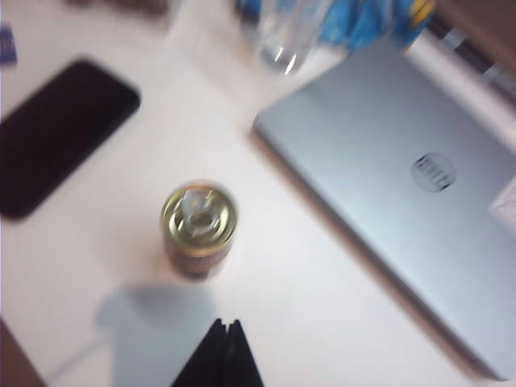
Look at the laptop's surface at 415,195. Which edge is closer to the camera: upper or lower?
lower
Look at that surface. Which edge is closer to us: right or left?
left
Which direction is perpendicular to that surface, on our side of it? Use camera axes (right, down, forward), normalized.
(0.16, -0.43, -0.89)
